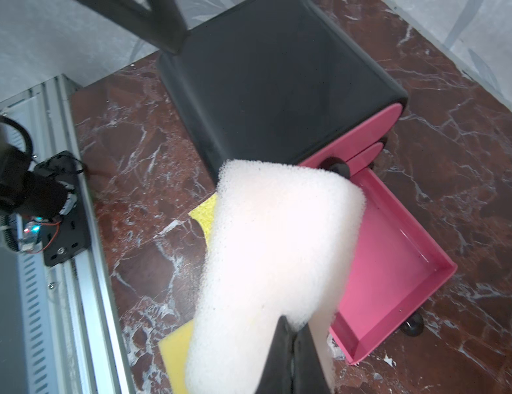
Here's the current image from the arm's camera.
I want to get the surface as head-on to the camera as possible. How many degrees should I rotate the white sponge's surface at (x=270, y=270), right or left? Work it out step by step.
Normal (right, down, forward): x=-0.47, y=-0.14, z=-0.87
Result: Turn it 24 degrees right
